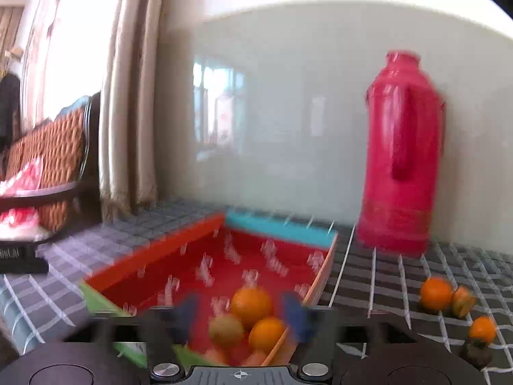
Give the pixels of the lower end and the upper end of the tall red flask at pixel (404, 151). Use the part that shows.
(388, 251) and (403, 51)
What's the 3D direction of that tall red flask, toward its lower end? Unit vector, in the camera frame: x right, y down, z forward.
[-0.01, 0.97, 0.24]
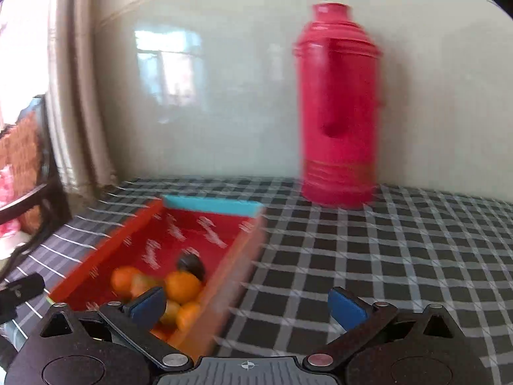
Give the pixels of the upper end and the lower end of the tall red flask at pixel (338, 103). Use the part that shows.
(325, 3) and (339, 207)
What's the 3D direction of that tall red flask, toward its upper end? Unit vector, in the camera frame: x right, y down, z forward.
[-0.13, -0.90, -0.42]
